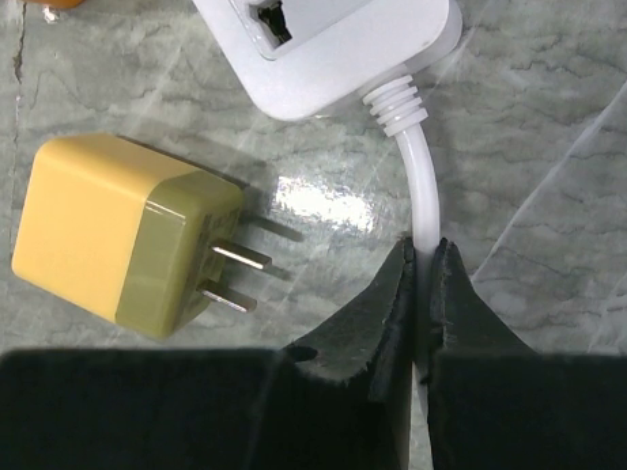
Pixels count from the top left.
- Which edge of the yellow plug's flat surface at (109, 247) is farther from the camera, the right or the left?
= the left edge
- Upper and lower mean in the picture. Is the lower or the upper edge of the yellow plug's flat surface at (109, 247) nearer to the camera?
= the upper edge
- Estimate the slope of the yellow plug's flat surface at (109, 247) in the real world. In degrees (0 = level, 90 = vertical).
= 2 degrees
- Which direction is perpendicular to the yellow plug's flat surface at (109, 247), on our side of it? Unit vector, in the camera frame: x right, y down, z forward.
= (-0.34, 0.26, -0.90)
